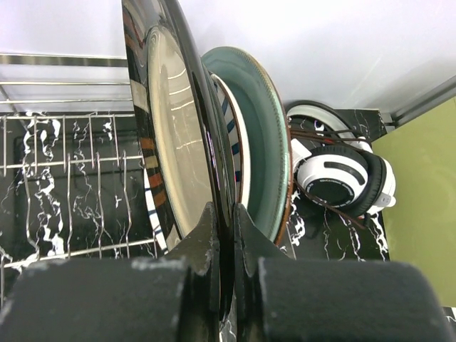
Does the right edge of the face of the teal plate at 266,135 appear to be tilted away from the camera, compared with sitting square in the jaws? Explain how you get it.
Normal (right, down, forward): x=-0.77, y=-0.03, z=-0.64
Line between the fingertips: x=1.00, y=-0.01, z=-0.01
Result: no
